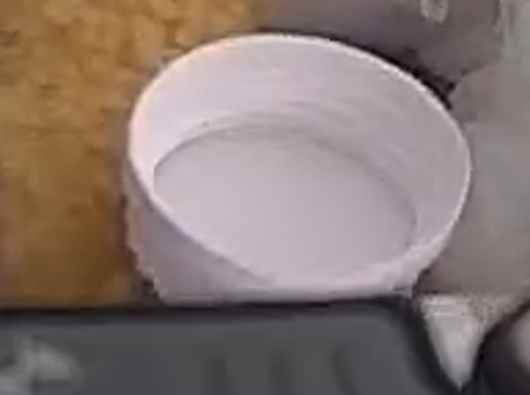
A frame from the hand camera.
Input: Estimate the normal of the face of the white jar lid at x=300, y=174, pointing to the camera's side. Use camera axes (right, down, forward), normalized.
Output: x=0.15, y=-0.68, z=-0.72
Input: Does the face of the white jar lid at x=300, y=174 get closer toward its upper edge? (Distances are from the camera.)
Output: No.
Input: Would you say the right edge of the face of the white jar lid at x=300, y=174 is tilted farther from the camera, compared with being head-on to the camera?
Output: Yes.
